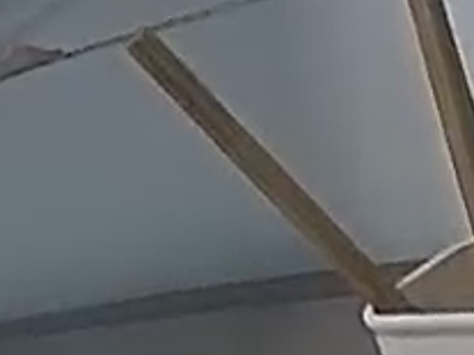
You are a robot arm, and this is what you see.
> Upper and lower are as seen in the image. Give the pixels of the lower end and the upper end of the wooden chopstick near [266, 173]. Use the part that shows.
[398, 310] and [135, 36]
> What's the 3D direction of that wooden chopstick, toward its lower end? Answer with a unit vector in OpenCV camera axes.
x=0.69, y=0.71, z=0.14
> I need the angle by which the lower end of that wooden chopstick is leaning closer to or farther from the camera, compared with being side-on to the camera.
9° farther from the camera
